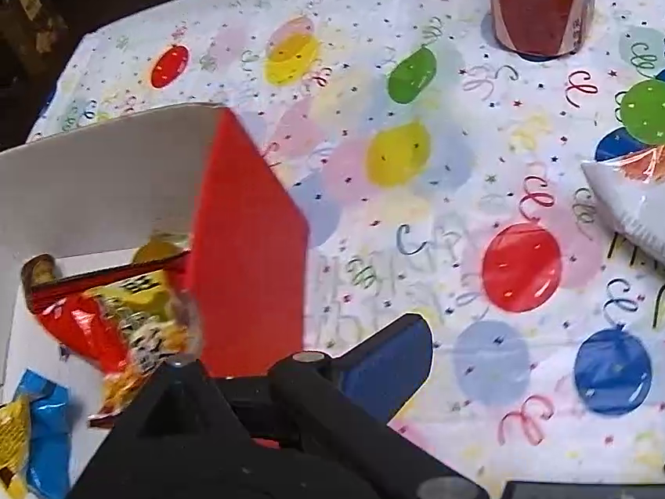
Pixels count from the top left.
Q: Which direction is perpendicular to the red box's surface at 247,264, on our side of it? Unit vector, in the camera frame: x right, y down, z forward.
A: (0.93, -0.11, -0.35)
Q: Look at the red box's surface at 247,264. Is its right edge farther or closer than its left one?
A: Farther
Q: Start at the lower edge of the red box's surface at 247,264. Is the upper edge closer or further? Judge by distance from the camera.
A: Further
